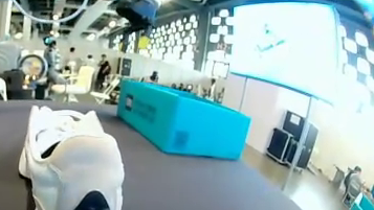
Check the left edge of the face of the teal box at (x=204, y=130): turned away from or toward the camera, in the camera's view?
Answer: Toward the camera.
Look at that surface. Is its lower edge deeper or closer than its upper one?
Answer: Deeper.
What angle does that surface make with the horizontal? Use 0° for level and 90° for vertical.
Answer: 90 deg.
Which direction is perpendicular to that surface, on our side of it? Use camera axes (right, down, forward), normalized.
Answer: x=0.58, y=0.22, z=-0.78
